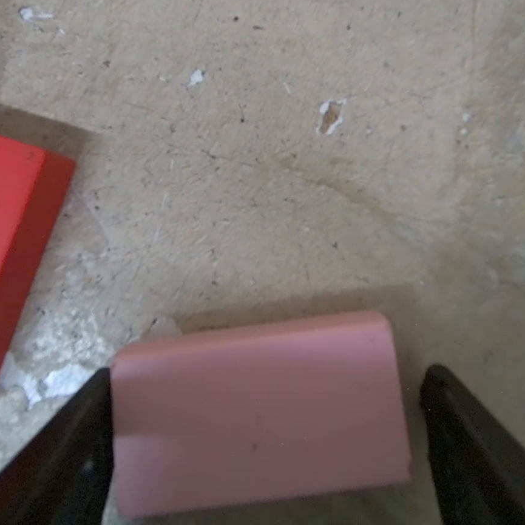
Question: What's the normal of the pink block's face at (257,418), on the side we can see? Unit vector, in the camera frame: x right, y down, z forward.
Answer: (-0.02, 0.09, -1.00)

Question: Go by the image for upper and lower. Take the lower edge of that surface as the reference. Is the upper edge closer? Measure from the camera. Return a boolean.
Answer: True

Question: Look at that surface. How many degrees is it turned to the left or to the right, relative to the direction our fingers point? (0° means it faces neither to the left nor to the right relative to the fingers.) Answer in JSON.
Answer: {"direction": "left", "degrees": 1}

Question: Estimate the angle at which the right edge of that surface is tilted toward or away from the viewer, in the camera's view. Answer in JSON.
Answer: {"direction": "toward", "degrees": 2}

